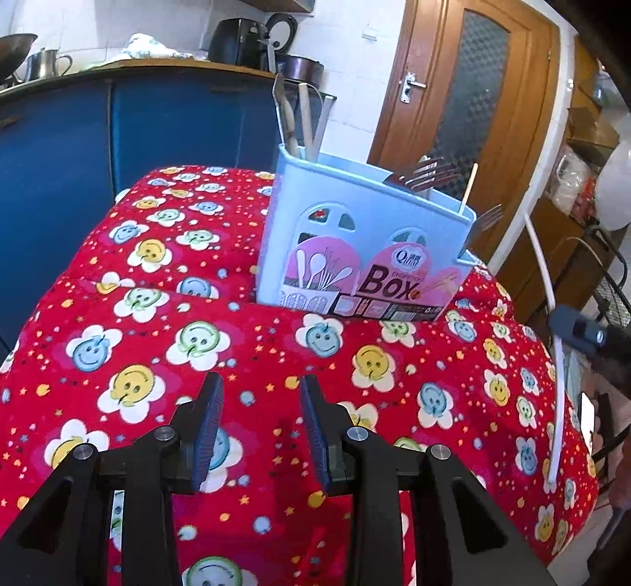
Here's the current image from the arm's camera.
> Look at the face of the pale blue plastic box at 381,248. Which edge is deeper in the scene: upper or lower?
Lower.
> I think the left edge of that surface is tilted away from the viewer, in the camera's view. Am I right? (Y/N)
N
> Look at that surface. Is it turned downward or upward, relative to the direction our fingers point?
Down.
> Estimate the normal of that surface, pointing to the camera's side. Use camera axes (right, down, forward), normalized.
(0.16, 0.64, -0.76)
